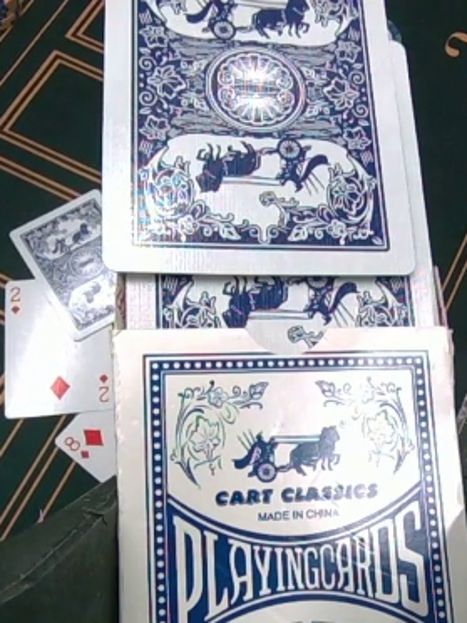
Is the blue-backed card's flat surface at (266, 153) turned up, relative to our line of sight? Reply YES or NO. YES
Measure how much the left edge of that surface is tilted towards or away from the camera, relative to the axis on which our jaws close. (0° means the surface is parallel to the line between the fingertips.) towards the camera by 8 degrees
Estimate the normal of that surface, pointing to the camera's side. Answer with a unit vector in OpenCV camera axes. x=0.03, y=-0.37, z=-0.93
